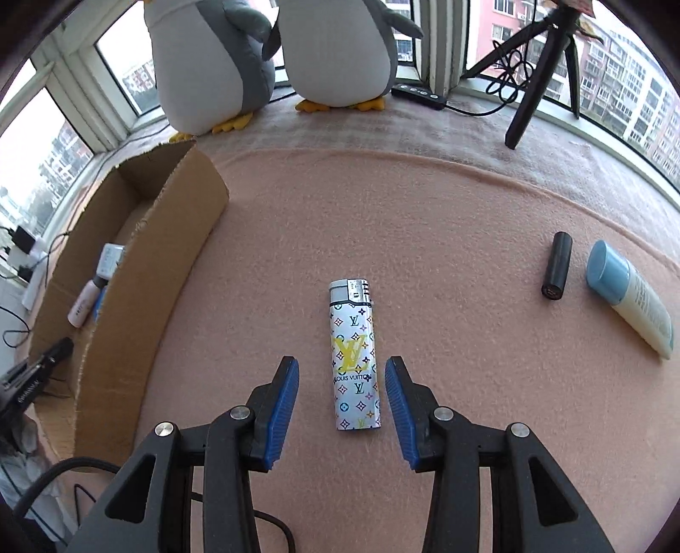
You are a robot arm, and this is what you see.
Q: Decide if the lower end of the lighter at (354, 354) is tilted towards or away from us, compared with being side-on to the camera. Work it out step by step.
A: Ends: lower (357, 429); upper (349, 279)
Axis, upper to lower (right, down, forward): (0.04, 0.90, -0.43)
Result: towards us
